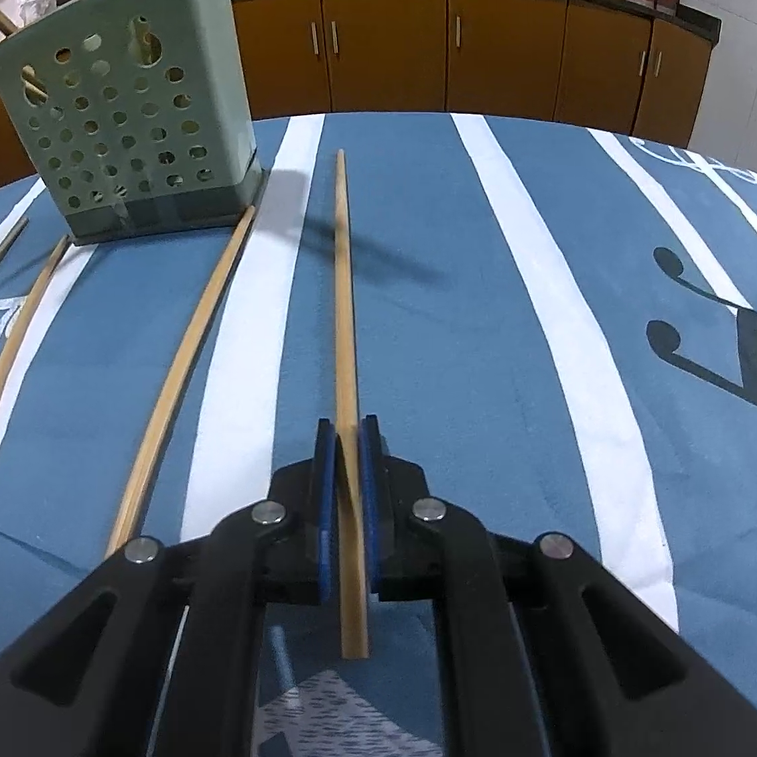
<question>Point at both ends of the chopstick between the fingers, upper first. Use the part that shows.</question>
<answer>column 339, row 149 and column 355, row 658</answer>
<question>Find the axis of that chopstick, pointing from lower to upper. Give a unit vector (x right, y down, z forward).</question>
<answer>(-0.07, -0.83, 0.55)</answer>
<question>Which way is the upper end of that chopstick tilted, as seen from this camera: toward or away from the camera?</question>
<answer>away</answer>
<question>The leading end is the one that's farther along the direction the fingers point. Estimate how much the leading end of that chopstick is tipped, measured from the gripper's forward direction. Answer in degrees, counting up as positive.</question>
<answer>35</answer>
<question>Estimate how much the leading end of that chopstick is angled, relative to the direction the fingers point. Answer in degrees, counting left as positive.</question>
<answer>2</answer>
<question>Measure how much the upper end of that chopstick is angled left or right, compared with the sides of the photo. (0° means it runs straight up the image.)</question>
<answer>left by 2 degrees</answer>
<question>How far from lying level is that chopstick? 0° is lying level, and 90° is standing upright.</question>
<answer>1 degree</answer>
